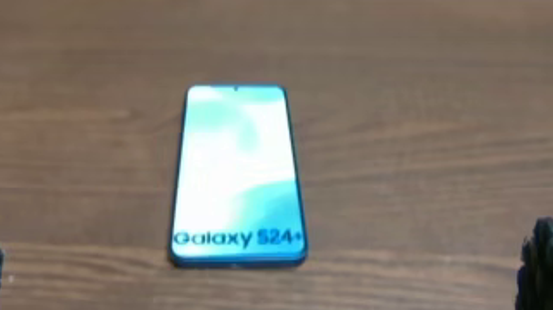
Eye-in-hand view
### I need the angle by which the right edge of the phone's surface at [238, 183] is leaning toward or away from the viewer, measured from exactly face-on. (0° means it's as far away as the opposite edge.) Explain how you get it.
Normal (right, down, forward): [0.04, -0.73, -0.68]
Result: 0°

